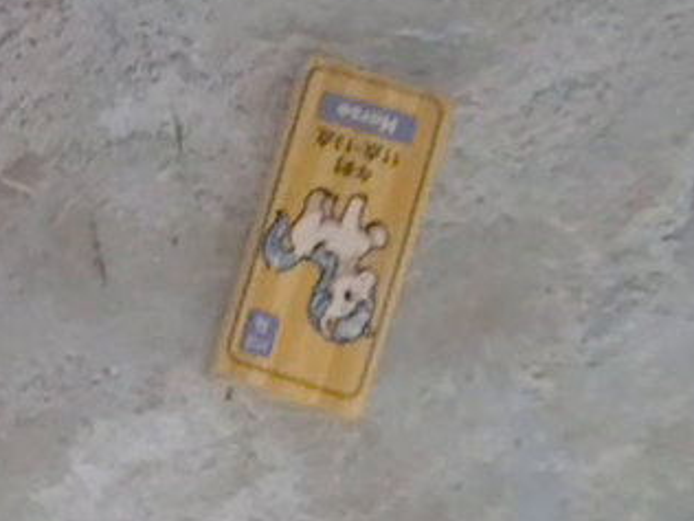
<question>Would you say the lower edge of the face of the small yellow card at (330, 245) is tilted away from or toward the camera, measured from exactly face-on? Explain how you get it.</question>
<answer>Normal (right, down, forward): [0.20, -0.17, -0.96]
Result: Toward the camera</answer>
